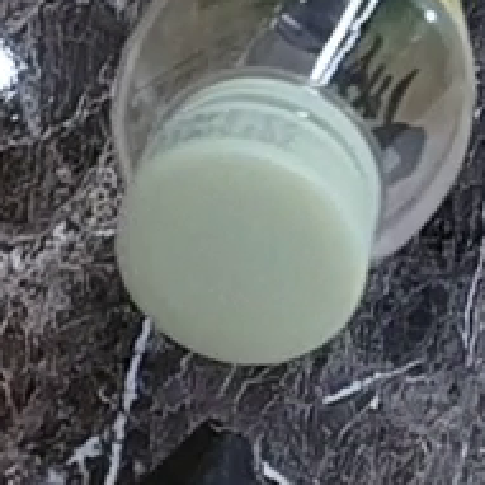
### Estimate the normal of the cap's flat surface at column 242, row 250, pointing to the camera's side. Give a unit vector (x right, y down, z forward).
[-0.10, 0.50, -0.86]

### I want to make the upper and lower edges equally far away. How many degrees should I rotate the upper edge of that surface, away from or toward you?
turn it away from me by 31°

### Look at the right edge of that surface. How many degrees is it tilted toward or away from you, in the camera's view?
toward me by 7°

